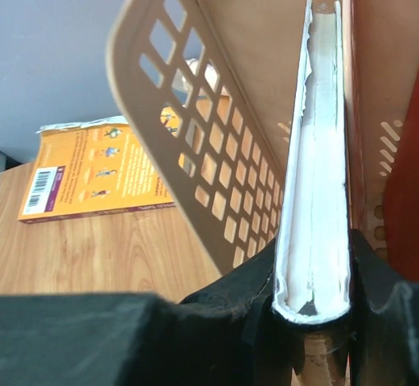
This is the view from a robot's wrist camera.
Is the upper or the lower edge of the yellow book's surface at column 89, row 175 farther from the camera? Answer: upper
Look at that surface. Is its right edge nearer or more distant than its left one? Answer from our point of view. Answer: nearer
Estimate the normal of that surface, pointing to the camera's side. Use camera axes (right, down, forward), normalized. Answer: [-0.40, -0.38, -0.84]
